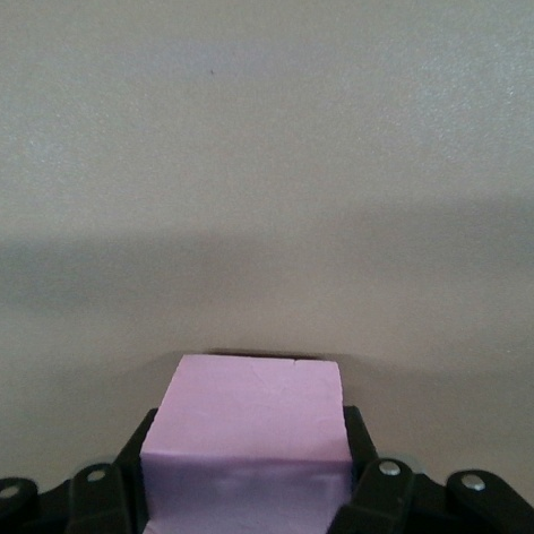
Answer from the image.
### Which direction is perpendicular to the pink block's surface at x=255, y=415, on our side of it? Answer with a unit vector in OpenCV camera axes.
(0.01, -0.96, -0.28)

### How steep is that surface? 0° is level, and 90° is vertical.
85 degrees.

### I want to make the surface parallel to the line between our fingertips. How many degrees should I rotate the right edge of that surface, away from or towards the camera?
Turn it towards the camera by 2 degrees.

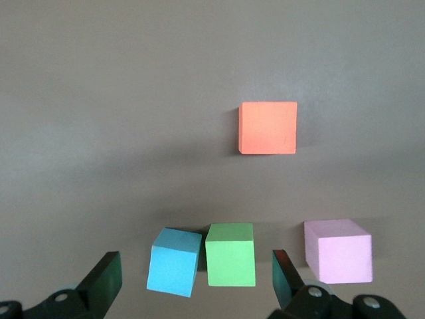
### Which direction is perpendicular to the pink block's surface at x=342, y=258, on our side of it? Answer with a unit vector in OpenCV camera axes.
(-0.11, 0.10, -0.99)

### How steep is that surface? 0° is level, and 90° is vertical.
2 degrees.

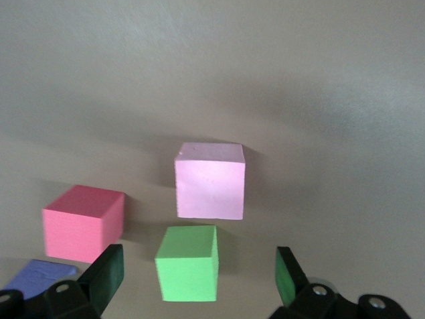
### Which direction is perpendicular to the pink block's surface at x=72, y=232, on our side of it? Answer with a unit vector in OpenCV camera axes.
(-0.03, 0.32, -0.95)

